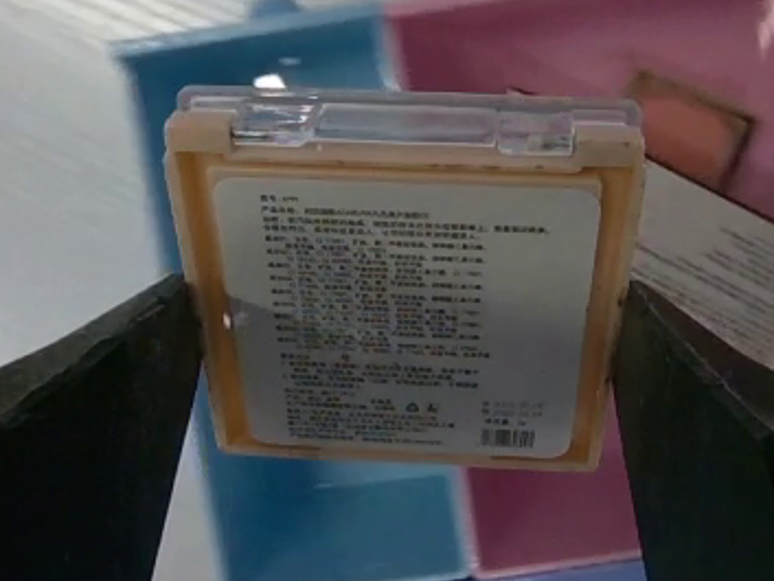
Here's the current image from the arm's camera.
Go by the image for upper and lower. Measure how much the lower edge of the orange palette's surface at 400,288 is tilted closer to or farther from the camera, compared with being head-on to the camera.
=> 36 degrees farther
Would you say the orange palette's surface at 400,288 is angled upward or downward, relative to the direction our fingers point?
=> up
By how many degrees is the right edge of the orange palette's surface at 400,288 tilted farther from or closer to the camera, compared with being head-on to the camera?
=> 7 degrees closer
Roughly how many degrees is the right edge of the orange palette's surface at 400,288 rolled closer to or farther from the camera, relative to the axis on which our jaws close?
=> 3 degrees closer
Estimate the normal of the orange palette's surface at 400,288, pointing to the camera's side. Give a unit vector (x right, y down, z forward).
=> [-0.12, 0.59, -0.80]
